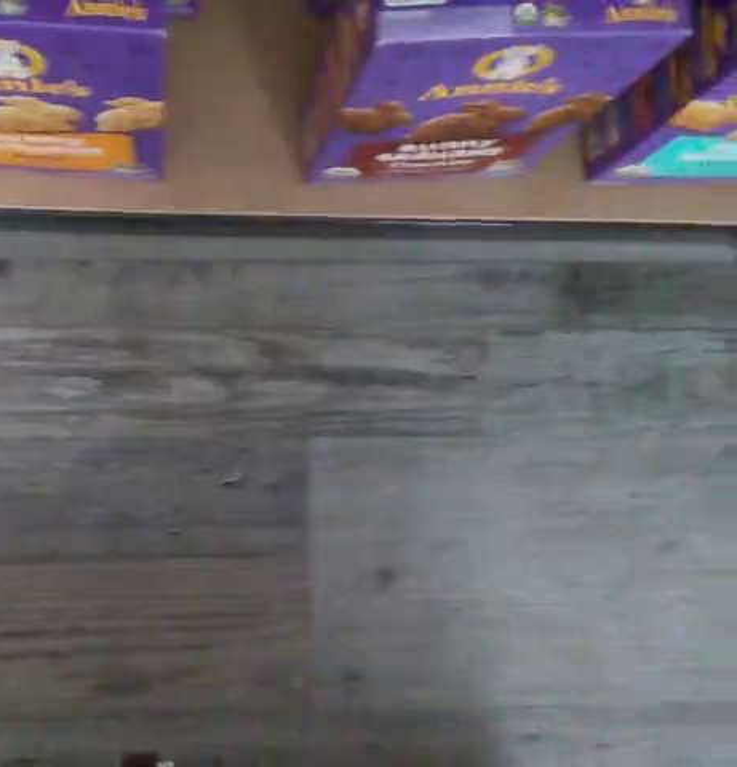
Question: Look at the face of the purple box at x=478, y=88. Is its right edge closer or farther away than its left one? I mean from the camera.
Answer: Farther away.

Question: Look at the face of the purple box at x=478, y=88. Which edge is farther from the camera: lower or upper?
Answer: The lower edge.

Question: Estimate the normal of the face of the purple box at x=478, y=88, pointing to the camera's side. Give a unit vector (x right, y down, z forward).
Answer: x=0.08, y=0.99, z=-0.09

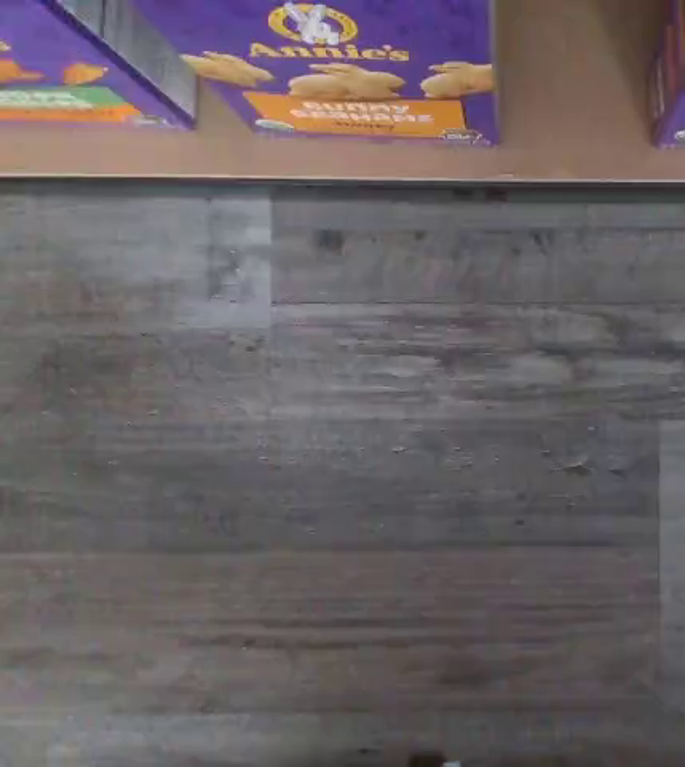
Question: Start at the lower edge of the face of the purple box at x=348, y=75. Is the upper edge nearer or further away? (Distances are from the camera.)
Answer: Nearer.

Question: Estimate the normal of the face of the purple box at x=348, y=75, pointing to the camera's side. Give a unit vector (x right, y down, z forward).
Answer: x=-0.03, y=1.00, z=-0.02

